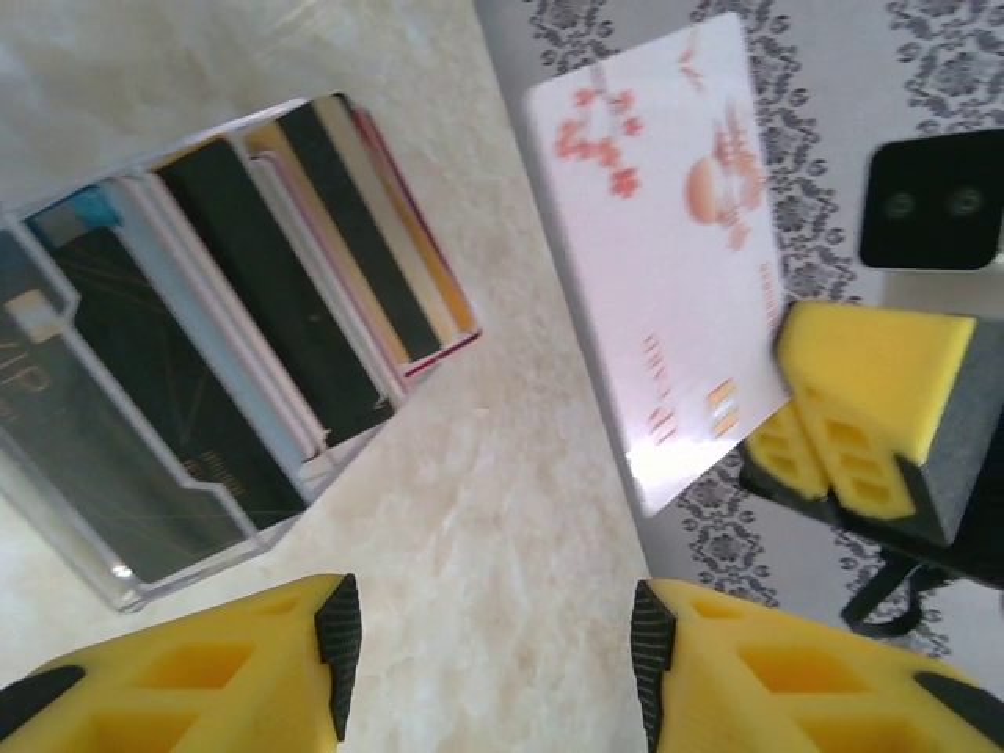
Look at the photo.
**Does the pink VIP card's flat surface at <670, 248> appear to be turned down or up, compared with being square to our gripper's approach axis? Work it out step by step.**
Normal (right, down, forward): (0.56, 0.16, -0.81)
Fingers: (-0.01, -0.43, 0.90)
Result: up

